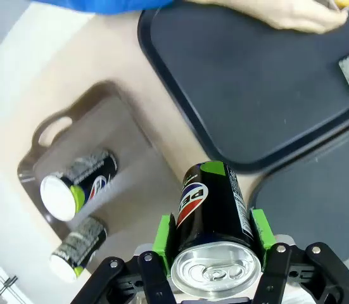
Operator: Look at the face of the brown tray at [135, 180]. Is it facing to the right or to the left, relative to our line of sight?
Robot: to the left
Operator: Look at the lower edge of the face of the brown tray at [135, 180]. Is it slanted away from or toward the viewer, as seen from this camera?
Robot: away from the viewer
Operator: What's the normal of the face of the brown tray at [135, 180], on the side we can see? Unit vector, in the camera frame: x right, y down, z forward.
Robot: x=-0.21, y=0.30, z=-0.93
